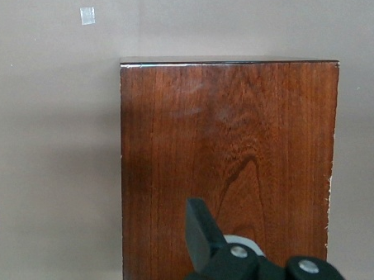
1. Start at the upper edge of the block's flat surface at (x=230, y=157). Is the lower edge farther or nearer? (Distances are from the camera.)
Farther
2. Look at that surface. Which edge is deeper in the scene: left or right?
Right
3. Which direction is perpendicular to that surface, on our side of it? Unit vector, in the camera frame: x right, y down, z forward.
(0.20, 0.28, -0.94)
